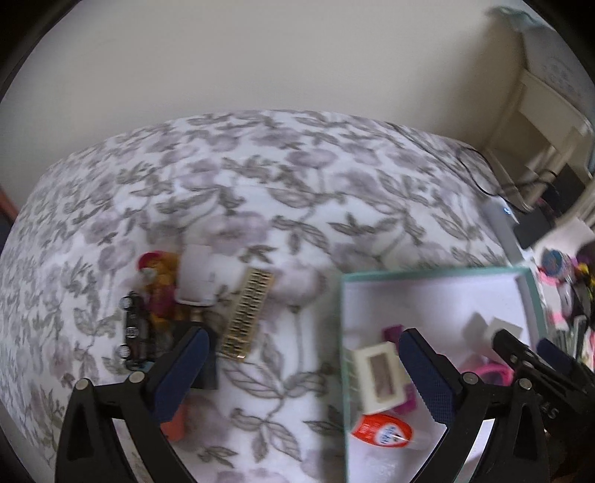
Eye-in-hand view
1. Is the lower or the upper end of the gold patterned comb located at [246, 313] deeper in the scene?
Upper.
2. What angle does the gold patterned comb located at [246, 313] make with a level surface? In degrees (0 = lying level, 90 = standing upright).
1 degree.
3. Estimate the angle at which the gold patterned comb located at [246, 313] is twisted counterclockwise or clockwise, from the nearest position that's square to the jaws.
19 degrees CW.
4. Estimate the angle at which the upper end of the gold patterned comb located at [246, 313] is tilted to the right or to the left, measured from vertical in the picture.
18 degrees right.
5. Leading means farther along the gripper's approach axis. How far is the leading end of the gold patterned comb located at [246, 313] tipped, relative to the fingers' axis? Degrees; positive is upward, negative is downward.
46
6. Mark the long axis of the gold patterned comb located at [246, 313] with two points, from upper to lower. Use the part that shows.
[261, 268] and [231, 358]
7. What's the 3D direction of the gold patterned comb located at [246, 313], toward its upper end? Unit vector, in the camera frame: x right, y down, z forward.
(0.25, -0.81, 0.53)
